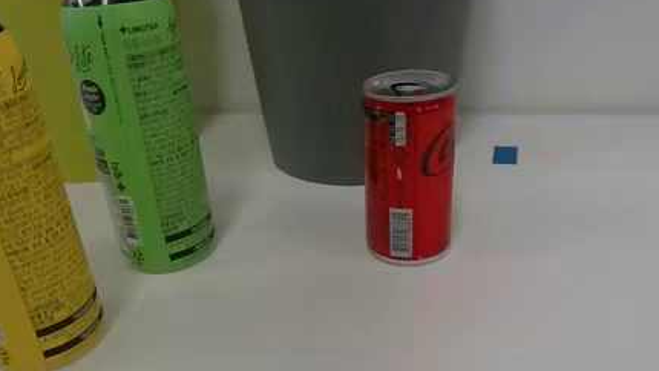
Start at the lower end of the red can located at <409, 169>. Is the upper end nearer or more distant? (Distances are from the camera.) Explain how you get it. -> Ends: upper <409, 70>; lower <408, 264>
Axis, lower to upper (right, down, forward): (-0.06, -0.92, -0.40)
Result: nearer
